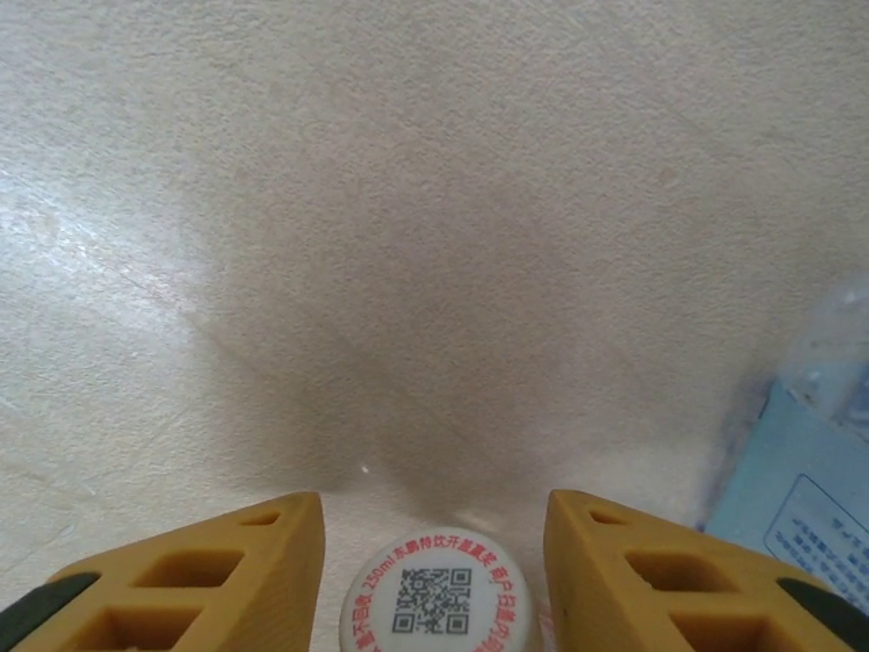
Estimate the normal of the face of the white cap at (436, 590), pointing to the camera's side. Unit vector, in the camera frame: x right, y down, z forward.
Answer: (-0.17, -0.88, -0.45)
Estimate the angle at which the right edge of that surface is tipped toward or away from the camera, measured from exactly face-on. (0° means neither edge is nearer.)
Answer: Toward by 12°.
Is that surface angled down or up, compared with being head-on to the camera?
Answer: Up.
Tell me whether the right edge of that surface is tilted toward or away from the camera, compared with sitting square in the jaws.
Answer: Toward.
